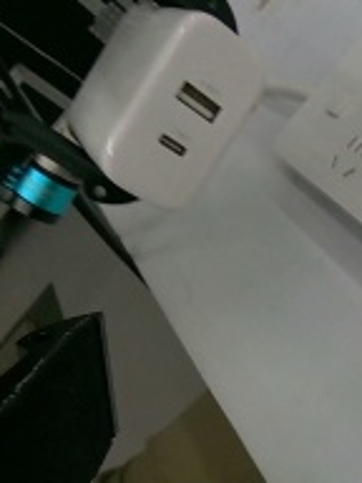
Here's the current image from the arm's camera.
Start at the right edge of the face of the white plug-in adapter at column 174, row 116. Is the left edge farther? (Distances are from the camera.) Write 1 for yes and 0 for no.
0
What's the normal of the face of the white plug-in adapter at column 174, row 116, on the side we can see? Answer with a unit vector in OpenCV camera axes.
(0.21, 0.33, -0.92)
